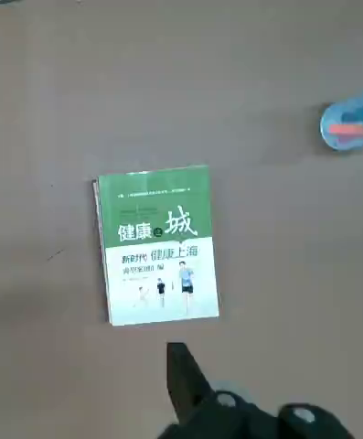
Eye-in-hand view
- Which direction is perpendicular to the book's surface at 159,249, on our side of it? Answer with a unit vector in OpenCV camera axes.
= x=0.29, y=0.06, z=-0.95
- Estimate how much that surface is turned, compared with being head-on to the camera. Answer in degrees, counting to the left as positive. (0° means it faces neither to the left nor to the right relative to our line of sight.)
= -14
